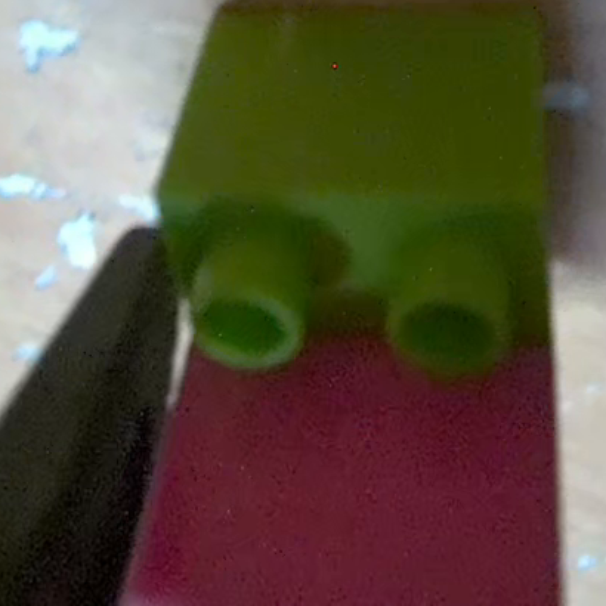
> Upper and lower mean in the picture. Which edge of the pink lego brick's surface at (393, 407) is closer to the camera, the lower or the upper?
Lower.
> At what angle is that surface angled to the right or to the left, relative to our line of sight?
Left by 1°.
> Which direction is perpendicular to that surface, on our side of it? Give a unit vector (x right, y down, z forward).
(-0.08, -0.36, -0.93)
